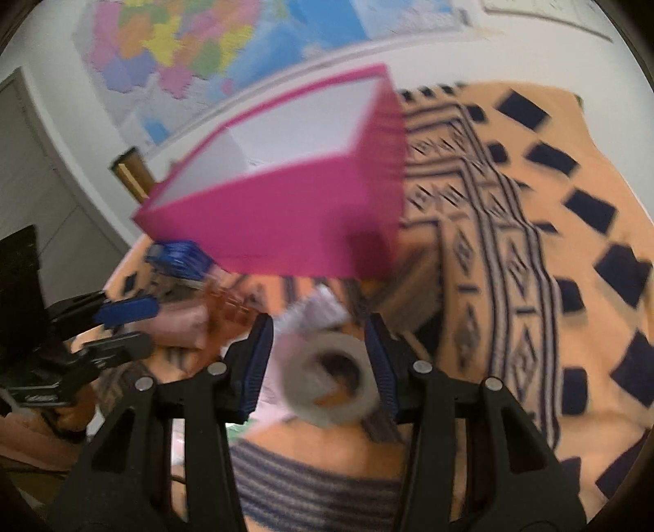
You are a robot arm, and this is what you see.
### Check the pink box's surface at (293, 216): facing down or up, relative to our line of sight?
Down

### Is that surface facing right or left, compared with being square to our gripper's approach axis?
Left

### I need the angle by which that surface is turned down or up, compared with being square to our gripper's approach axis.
42 degrees down

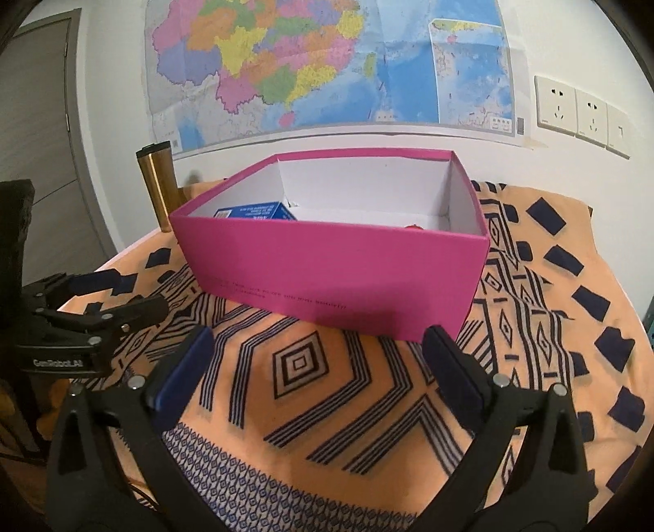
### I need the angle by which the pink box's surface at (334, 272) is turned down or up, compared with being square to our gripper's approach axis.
23 degrees down

